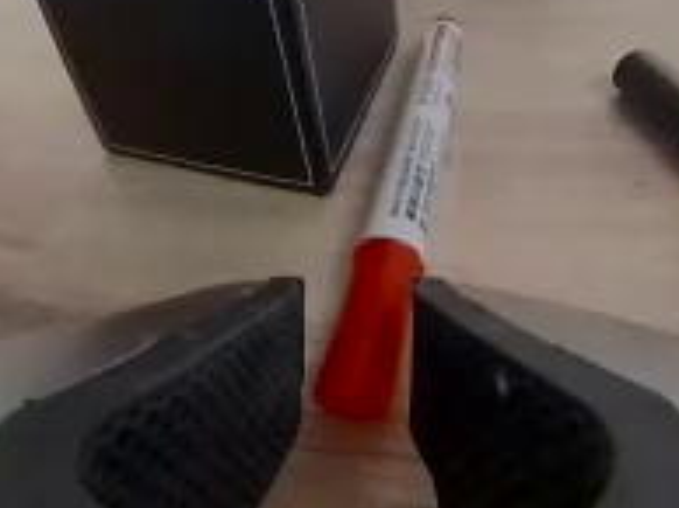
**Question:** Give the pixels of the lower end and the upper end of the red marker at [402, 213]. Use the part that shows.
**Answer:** [345, 418] and [449, 19]

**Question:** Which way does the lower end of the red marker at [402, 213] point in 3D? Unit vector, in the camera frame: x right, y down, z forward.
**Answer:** (-0.28, 0.80, -0.53)

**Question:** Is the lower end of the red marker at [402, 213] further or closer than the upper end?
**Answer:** Closer

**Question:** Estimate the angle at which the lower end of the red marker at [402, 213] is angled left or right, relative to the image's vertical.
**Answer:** Left by 15°

